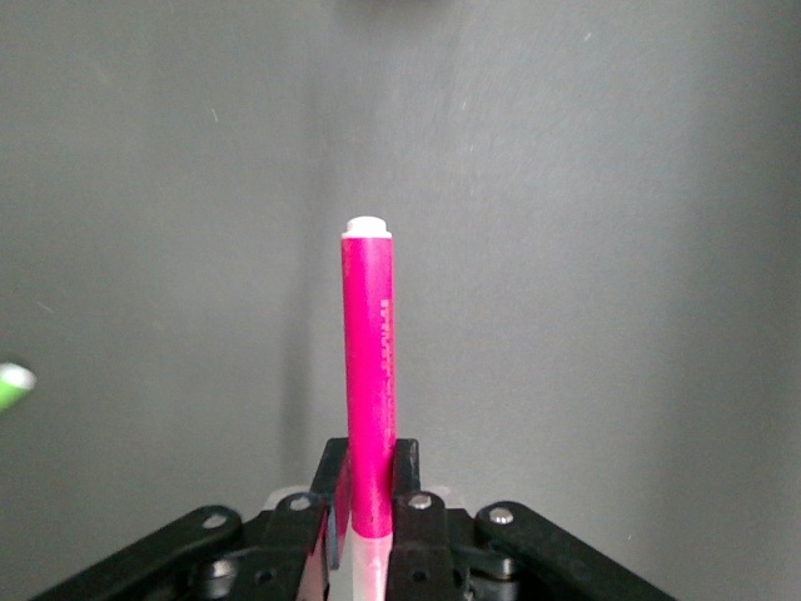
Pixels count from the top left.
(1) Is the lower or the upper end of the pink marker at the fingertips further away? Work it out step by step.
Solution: Ends: lower (373, 538); upper (366, 217)
Axis, upper to lower (right, down, forward): (0.01, 0.99, 0.10)
Result: lower
